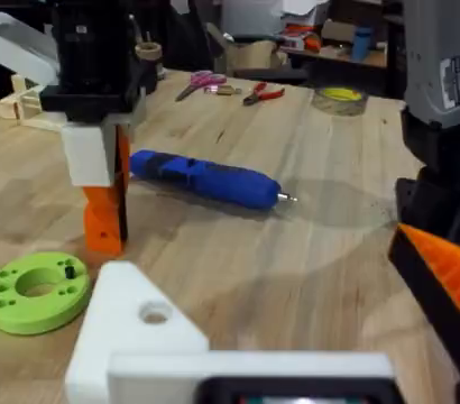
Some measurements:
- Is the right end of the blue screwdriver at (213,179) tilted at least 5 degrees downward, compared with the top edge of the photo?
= Yes
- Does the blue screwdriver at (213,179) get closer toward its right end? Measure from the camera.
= Yes
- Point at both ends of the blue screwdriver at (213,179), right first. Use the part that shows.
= (296,201) and (130,157)
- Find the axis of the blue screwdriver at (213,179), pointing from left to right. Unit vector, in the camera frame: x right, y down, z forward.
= x=0.92, y=0.26, z=-0.30
